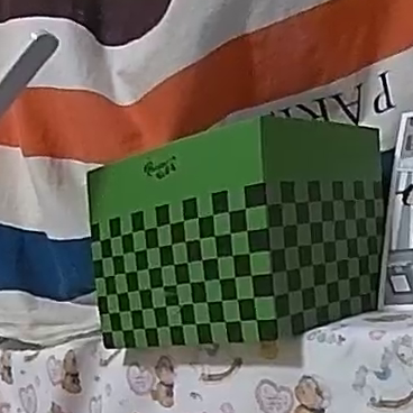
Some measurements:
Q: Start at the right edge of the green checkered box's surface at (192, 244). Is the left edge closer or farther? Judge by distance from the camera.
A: farther
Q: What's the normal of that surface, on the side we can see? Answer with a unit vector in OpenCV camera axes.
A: (-0.70, 0.05, -0.71)
